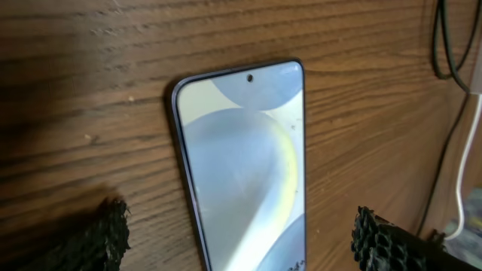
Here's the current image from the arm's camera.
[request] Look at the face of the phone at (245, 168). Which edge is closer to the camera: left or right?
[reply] left
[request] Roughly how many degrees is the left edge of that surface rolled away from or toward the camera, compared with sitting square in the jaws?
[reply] toward by 37 degrees
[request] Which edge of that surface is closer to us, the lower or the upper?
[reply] upper
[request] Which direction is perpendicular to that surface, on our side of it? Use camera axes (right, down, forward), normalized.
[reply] [0.60, 0.24, -0.77]
